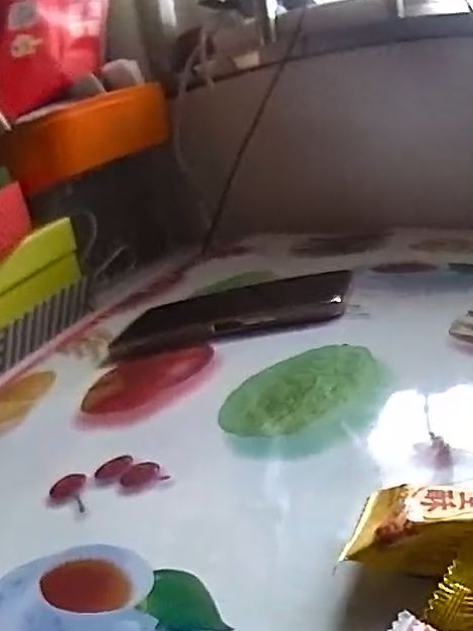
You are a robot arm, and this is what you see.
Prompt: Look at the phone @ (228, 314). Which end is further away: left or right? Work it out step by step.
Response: Ends: left (104, 347); right (355, 291)
Axis, right to left (right, down, forward): x=-0.94, y=0.18, z=0.28
Result: Left

